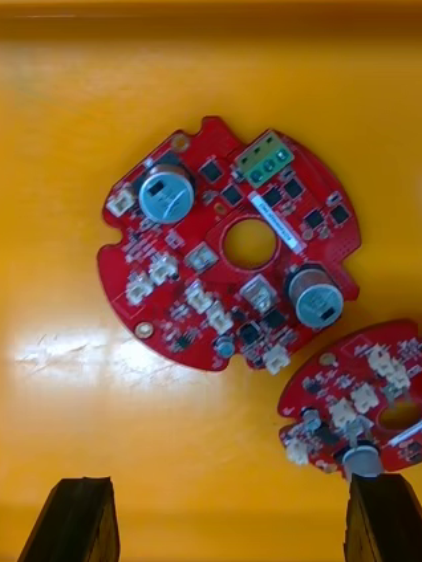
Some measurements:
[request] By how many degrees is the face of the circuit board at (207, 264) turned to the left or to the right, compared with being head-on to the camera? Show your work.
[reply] Normal (right, down, forward): (-0.06, 0.46, -0.89)
Result: Left by 4 degrees
